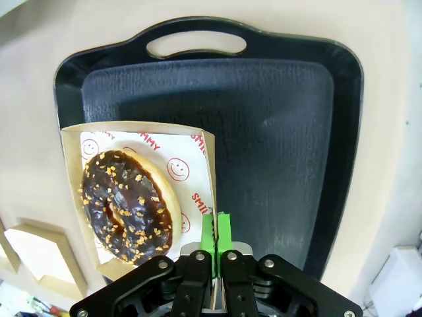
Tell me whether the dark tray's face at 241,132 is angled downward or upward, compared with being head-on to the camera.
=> down
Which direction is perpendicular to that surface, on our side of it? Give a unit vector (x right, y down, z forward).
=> (-0.11, 0.34, -0.93)
